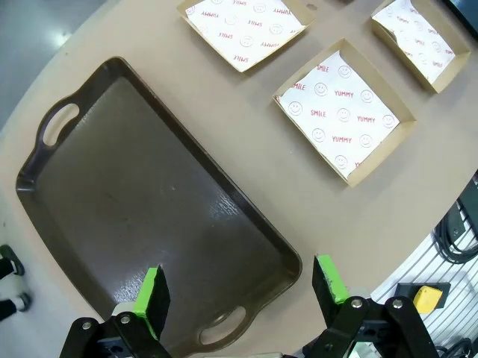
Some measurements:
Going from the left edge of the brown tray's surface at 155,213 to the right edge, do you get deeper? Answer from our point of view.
no
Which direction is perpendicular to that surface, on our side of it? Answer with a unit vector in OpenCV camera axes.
(-0.07, 0.00, -1.00)
